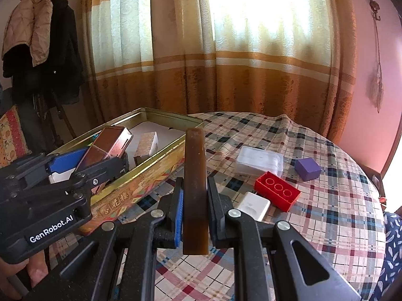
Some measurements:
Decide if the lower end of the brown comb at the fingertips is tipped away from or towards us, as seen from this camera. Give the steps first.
Ends: lower (x=195, y=254); upper (x=195, y=128)
Axis, upper to lower (right, down, forward): (0.02, 0.85, -0.53)
Result: Towards
